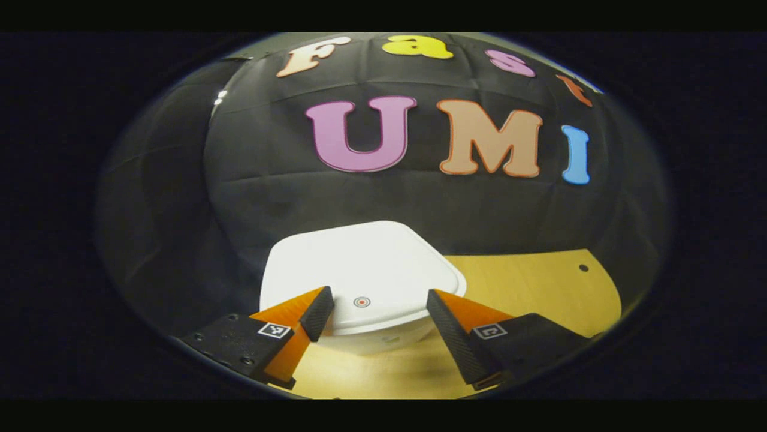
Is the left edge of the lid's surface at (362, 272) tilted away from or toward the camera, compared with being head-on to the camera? Away.
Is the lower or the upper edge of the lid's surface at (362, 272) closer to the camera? Lower.
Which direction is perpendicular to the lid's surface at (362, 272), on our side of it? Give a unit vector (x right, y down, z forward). (-0.07, -0.88, -0.47)
